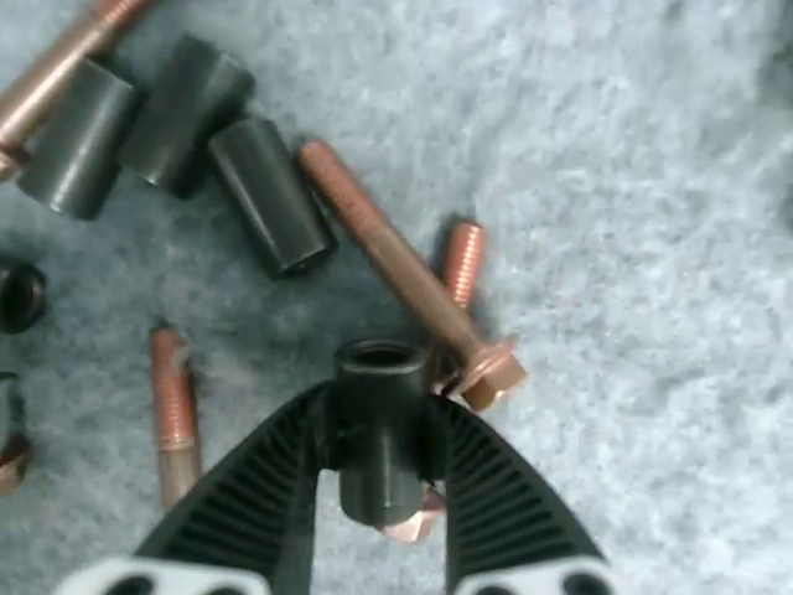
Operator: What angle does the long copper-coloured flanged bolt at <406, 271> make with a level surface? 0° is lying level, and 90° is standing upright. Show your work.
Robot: Ends: upper <303, 145>; lower <506, 394>
Axis, lower to upper (right, down, forward): x=-0.62, y=-0.77, z=0.13
Up: x=-0.09, y=0.04, z=-1.00
Result: 6°
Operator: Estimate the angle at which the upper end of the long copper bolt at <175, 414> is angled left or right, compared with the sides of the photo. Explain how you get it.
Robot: Ends: upper <166, 326>; lower <184, 506>
Result: 6° left
